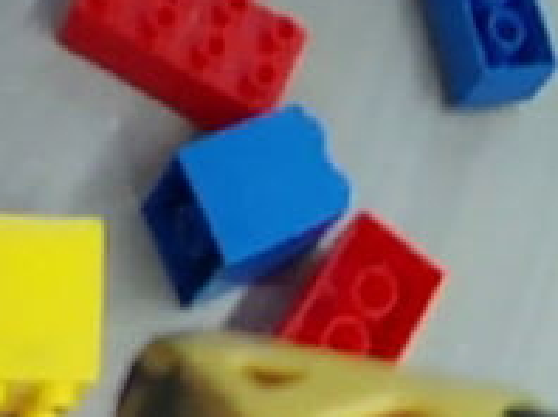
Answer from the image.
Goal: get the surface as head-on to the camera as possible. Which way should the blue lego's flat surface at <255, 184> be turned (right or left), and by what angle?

Turn it 23° left

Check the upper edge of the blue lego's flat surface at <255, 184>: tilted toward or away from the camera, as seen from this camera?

Away from the camera

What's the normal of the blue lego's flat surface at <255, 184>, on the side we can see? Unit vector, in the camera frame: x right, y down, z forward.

(0.38, -0.40, -0.84)

